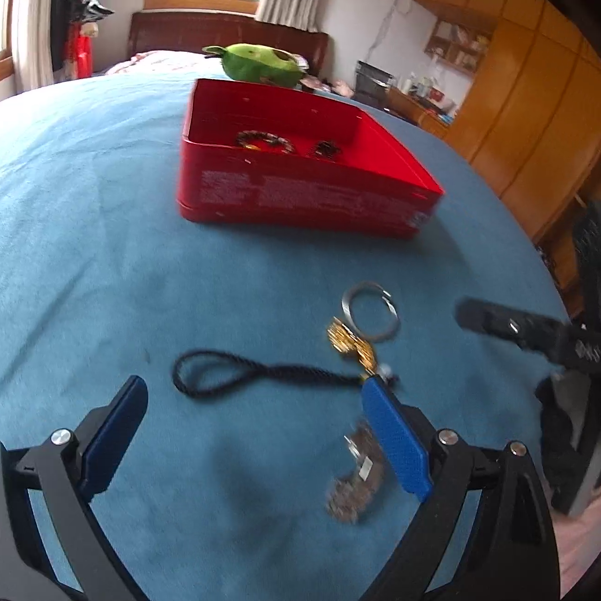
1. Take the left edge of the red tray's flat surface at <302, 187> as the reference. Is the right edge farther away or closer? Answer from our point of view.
farther away
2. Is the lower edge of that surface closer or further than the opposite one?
further
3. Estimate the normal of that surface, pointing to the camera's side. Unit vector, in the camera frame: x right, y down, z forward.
x=0.22, y=0.82, z=-0.52
